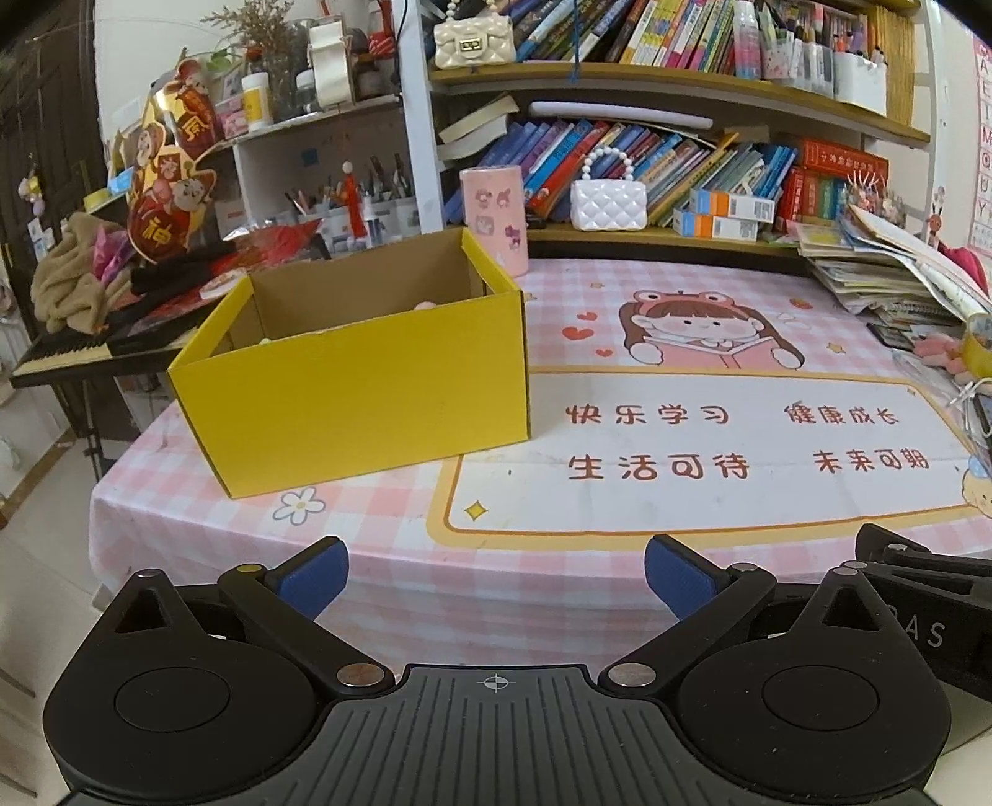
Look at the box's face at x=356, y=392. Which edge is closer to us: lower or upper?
Upper
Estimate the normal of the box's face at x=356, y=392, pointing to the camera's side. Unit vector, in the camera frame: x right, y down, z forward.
x=0.22, y=0.54, z=-0.81
